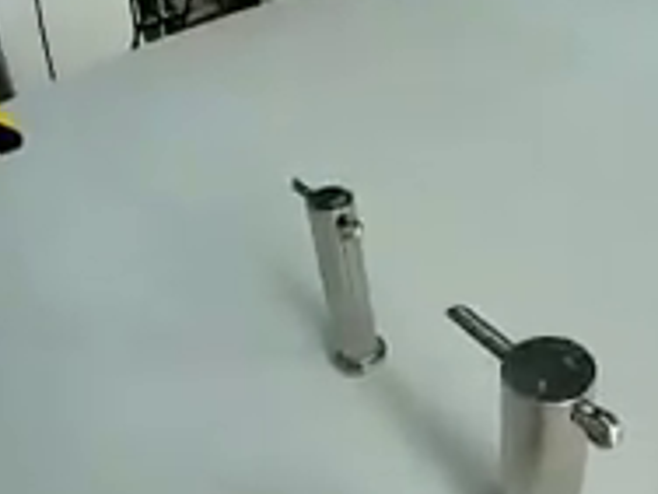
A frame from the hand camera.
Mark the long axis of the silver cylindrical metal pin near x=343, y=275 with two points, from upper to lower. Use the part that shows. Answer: x=325, y=178 and x=361, y=373
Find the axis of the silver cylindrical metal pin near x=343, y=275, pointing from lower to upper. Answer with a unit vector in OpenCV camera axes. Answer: [-0.16, -0.80, -0.58]
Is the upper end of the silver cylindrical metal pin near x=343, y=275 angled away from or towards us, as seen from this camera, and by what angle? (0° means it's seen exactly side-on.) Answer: 39 degrees towards us
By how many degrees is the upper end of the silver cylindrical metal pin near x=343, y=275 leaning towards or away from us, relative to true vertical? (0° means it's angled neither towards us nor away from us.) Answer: 0 degrees
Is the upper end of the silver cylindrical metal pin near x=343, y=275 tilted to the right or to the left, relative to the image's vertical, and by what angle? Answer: 11 degrees to the left
